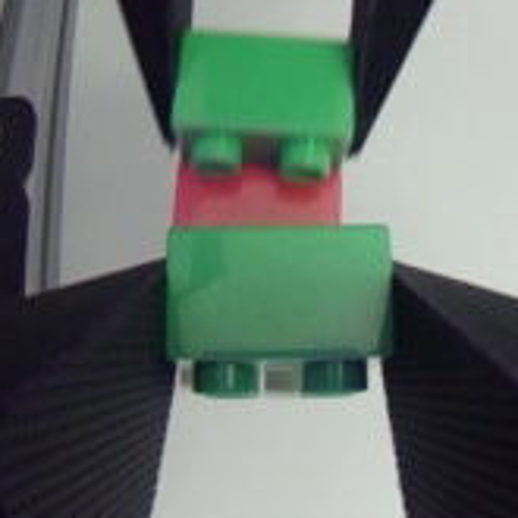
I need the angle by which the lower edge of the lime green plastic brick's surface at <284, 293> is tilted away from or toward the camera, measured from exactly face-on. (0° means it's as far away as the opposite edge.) 2 degrees toward
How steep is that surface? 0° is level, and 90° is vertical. 21 degrees
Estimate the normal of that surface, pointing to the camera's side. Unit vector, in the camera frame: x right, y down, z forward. x=-0.02, y=-0.08, z=-1.00
